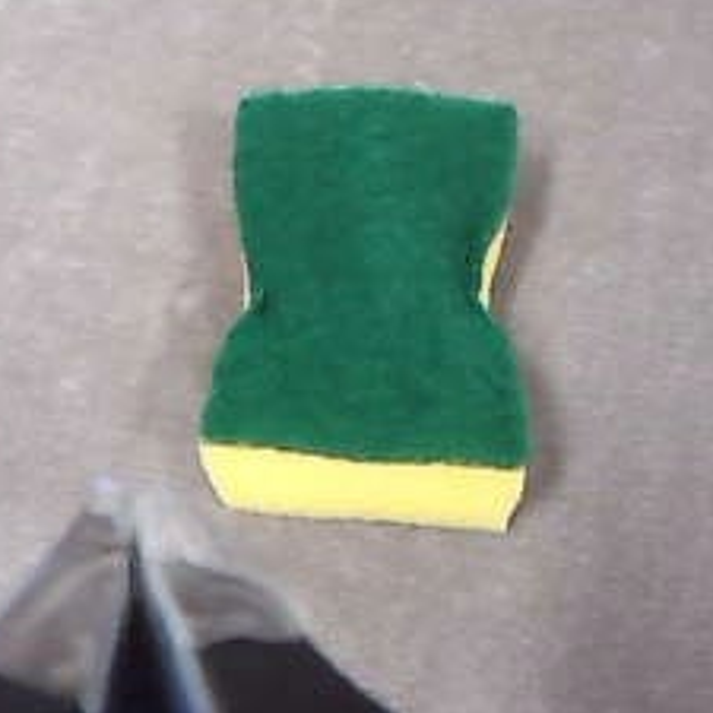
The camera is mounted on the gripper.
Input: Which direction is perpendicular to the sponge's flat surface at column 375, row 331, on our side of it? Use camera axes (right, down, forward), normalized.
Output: (0.03, -0.52, -0.86)
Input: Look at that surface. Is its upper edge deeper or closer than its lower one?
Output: deeper
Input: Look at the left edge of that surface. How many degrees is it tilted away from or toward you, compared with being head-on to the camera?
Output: toward by 3 deg
